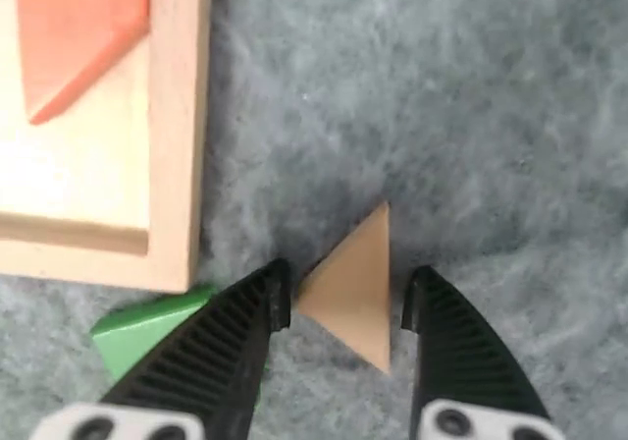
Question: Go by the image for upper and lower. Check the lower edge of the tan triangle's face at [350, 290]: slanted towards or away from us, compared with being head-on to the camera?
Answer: Away from us.

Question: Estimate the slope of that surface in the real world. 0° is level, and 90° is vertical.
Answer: 5 deg.

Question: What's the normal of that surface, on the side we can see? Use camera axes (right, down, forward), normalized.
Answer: [-0.11, 0.37, -0.92]

